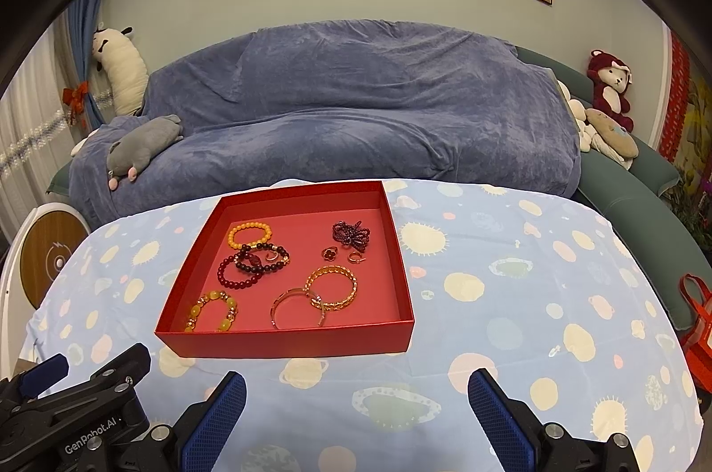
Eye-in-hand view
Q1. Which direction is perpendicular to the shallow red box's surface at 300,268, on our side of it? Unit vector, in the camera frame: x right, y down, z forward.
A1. [-0.03, -0.78, -0.62]

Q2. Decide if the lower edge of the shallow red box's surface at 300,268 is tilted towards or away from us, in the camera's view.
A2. Towards

